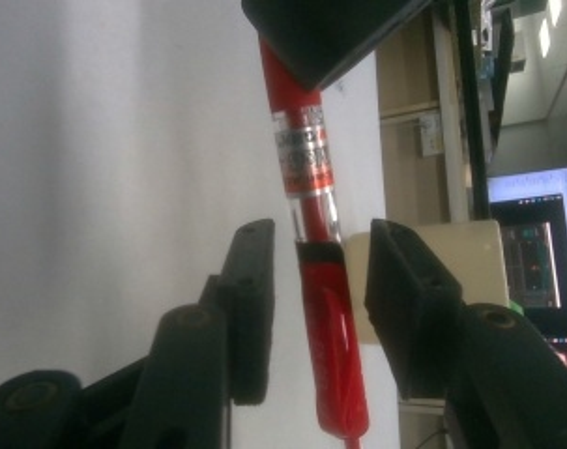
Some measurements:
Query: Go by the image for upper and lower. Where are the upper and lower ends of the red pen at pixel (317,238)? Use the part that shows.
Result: (285,37) and (349,448)
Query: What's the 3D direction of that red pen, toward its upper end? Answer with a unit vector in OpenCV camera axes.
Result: x=-0.17, y=-0.97, z=-0.17
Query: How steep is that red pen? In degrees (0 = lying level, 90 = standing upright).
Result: 1°
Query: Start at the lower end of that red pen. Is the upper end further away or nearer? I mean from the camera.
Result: nearer
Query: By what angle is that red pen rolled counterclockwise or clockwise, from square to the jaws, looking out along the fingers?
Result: CCW by 10°
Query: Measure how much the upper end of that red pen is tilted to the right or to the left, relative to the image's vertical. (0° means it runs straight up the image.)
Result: left by 9°
